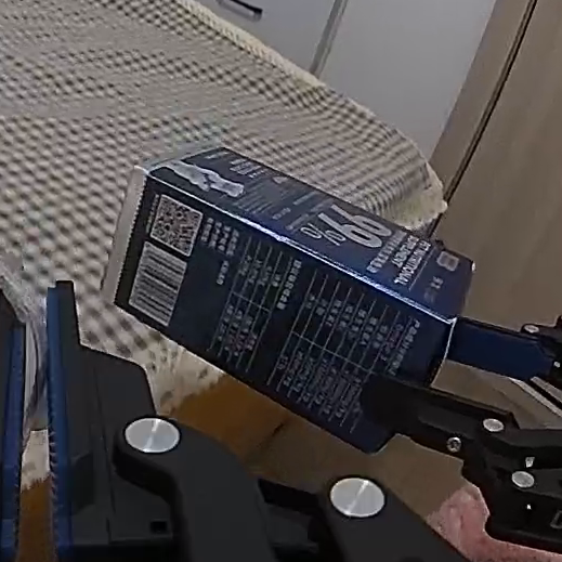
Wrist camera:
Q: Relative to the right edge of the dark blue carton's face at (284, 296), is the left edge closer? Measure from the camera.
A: No
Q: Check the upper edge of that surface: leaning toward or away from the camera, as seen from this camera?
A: Toward
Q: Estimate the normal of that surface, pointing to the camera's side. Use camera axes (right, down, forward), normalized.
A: [-0.37, 0.32, -0.87]
